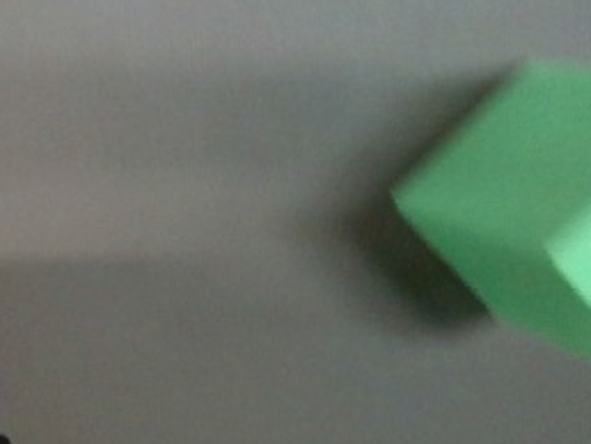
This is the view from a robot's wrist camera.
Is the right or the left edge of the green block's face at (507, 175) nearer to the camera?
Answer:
Right.
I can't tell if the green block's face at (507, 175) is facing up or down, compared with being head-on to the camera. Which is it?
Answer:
Up.
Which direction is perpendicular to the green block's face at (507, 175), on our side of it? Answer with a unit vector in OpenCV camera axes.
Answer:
x=-0.51, y=-0.64, z=-0.57
